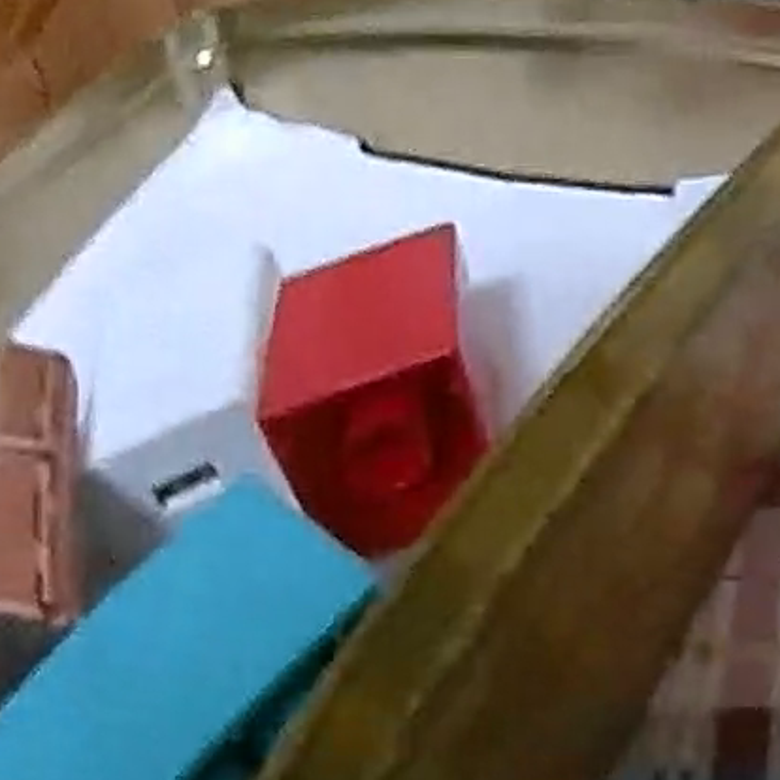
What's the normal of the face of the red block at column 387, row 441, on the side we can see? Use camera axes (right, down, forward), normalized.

[0.01, 0.57, -0.82]

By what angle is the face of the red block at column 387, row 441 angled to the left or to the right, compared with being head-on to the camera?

right by 1 degree

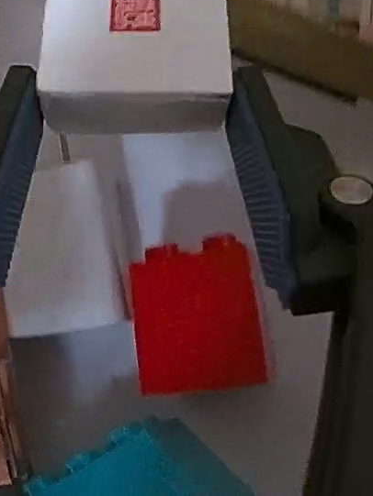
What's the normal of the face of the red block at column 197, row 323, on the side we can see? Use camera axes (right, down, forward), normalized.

[-0.20, -0.13, -0.97]

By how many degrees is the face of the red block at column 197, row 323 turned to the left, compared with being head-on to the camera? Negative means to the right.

10

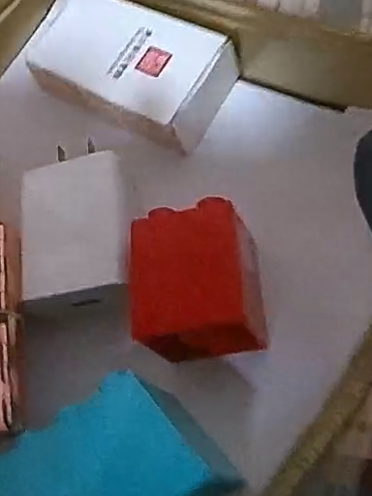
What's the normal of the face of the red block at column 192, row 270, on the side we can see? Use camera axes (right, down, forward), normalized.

[-0.31, -0.39, -0.87]

